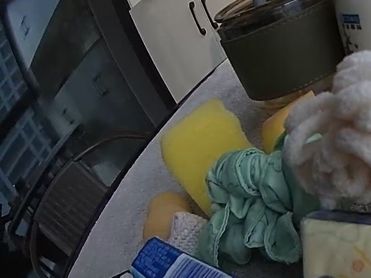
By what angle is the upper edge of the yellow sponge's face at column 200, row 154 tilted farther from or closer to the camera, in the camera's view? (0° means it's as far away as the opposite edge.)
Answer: 14° closer
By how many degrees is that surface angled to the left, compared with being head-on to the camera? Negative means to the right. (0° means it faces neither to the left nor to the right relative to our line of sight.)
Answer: -8
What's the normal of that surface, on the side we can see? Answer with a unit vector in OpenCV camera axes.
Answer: x=0.08, y=0.19, z=-0.98
